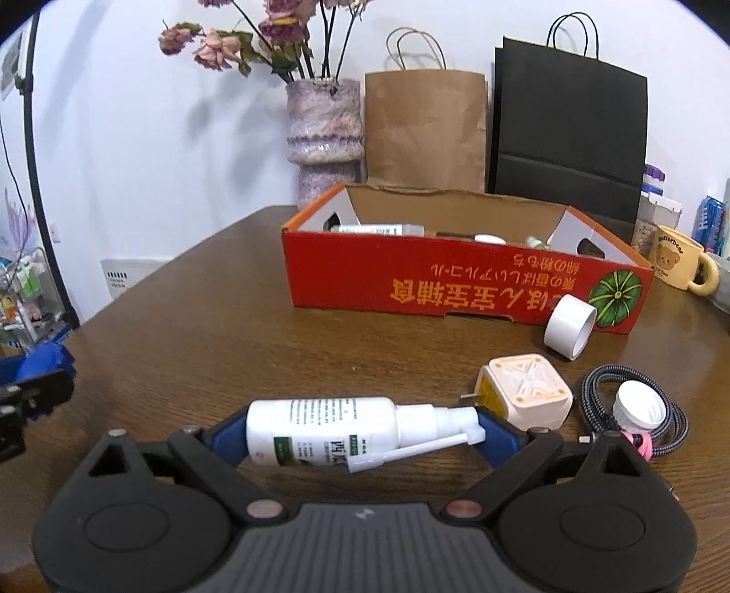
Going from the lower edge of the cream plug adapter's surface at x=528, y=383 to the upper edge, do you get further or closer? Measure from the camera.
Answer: further
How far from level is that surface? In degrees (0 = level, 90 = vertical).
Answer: 1 degree
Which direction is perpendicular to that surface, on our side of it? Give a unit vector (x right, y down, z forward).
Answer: x=-0.01, y=-0.89, z=-0.46
